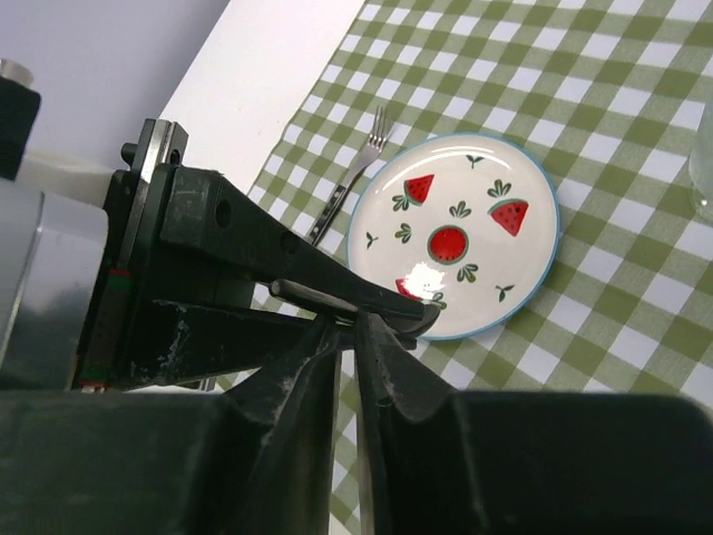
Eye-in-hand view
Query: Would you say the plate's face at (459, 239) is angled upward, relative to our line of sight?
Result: Yes
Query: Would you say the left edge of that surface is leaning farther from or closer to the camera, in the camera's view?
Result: Farther
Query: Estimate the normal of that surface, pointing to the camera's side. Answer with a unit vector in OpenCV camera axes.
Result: (-0.49, -0.28, -0.83)
